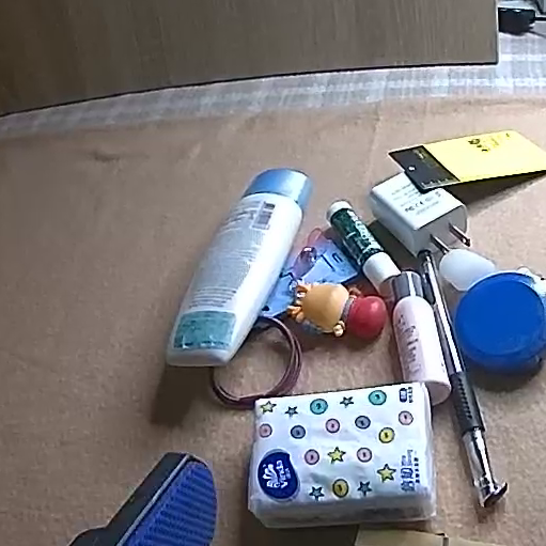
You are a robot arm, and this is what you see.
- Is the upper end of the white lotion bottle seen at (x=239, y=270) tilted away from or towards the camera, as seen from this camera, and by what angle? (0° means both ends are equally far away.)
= Away by 40 deg.
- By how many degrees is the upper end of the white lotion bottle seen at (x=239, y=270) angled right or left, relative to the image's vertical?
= Right by 27 deg.
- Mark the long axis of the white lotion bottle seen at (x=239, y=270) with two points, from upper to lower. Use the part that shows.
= (x=294, y=168) and (x=189, y=374)
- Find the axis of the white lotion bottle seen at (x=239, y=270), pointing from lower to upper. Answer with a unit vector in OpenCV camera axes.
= (0.33, -0.69, 0.64)
